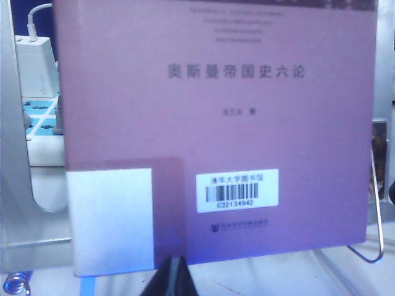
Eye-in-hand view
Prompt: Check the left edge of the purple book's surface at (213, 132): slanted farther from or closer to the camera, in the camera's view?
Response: closer

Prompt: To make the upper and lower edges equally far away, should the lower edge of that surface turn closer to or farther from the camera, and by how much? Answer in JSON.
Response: {"turn": "closer", "degrees": 6}

